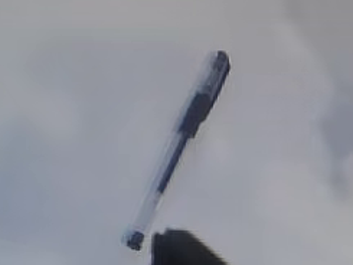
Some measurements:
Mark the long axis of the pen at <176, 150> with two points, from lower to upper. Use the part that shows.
<128, 246> and <226, 52>
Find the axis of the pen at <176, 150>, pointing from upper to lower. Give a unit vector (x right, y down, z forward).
x=-0.40, y=0.81, z=-0.43
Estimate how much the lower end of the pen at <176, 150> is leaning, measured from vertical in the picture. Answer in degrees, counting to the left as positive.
27
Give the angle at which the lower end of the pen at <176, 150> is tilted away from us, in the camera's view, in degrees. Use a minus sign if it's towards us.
-25
